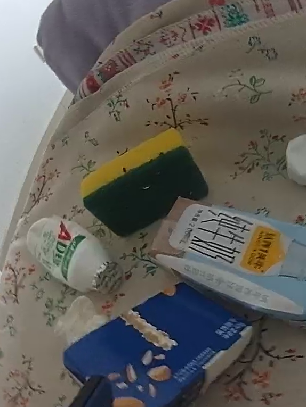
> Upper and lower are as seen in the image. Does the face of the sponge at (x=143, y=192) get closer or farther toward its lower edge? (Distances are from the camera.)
Farther.
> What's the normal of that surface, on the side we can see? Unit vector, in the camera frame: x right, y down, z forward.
x=0.17, y=0.69, z=-0.70
